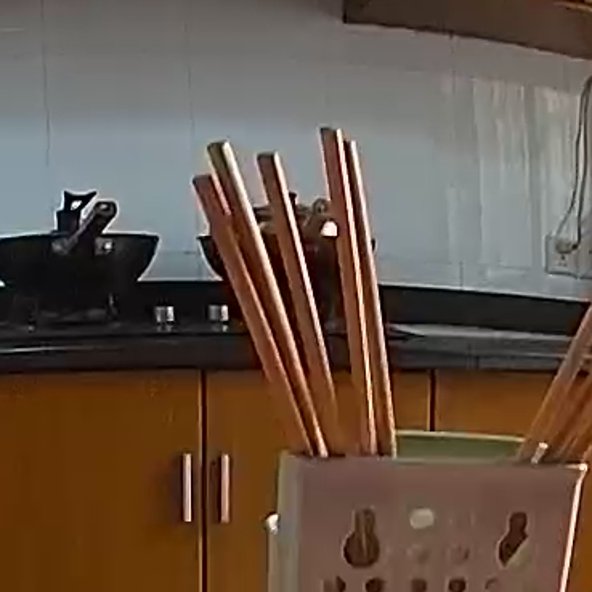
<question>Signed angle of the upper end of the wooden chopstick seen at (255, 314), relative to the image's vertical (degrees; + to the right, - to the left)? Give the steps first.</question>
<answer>Ends: upper (198, 174); lower (306, 456)
Result: -21</answer>
